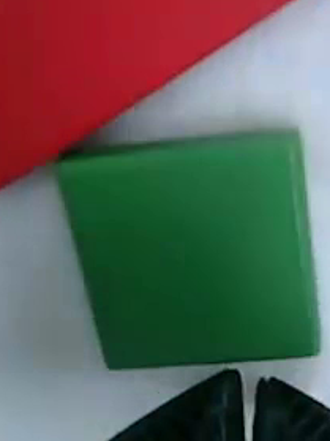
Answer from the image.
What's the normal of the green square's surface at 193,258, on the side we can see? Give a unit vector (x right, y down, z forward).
x=-0.19, y=0.37, z=-0.91

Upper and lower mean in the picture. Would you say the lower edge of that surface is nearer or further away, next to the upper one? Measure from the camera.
further away

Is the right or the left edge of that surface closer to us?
right

